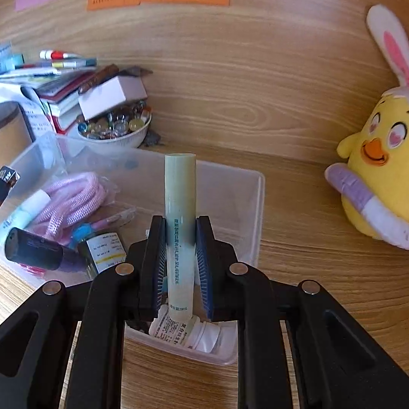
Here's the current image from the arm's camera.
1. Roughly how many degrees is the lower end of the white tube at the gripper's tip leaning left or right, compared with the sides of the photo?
1 deg right
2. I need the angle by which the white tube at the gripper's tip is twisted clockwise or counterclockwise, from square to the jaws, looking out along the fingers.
1 deg counterclockwise
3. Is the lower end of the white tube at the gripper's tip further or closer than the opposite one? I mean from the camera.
Further
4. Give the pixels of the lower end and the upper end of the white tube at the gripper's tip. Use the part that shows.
(181, 322) and (179, 153)
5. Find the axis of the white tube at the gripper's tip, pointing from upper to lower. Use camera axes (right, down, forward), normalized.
(0.00, 0.97, 0.24)
